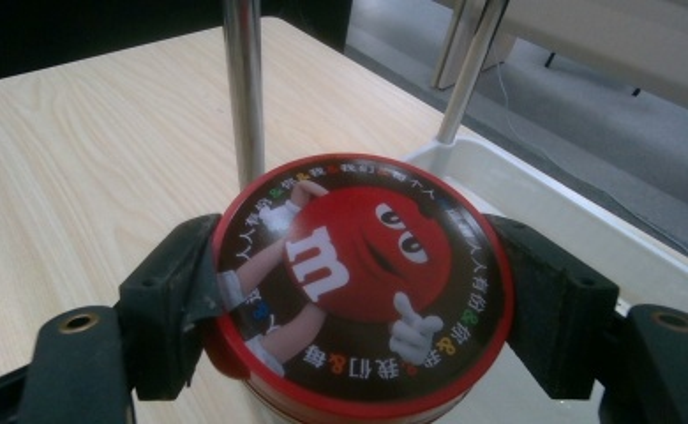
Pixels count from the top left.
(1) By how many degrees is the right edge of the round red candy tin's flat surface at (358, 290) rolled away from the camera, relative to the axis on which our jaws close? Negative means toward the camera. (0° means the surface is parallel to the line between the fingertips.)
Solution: 3
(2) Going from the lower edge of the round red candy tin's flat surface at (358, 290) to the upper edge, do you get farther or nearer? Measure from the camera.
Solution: Farther
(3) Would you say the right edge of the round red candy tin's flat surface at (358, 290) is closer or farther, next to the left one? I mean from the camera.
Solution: Farther
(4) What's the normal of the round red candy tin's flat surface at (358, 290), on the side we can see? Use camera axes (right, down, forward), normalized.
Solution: [0.13, -0.58, -0.80]
